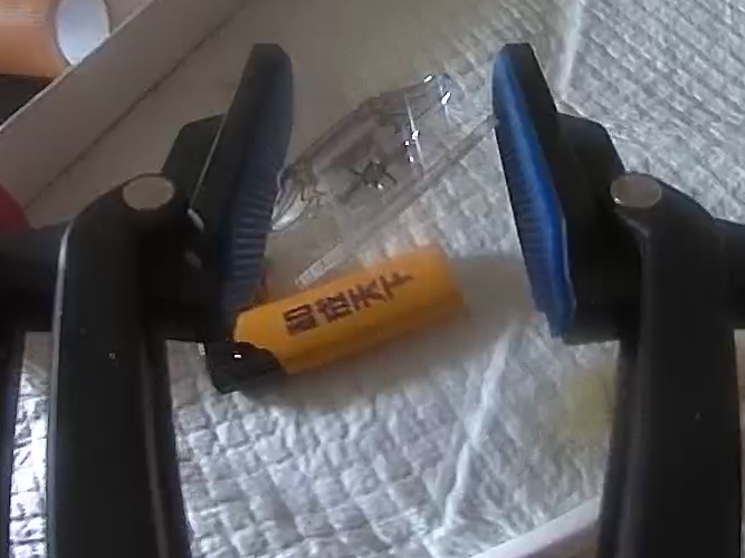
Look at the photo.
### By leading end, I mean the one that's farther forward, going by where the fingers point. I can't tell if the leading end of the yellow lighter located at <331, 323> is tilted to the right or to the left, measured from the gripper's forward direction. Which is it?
to the right

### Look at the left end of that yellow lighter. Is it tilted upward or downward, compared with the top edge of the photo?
downward

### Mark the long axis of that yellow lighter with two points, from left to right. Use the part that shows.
<205, 365> and <454, 273>

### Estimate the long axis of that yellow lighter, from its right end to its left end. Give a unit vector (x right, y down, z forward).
x=-0.92, y=0.40, z=0.02

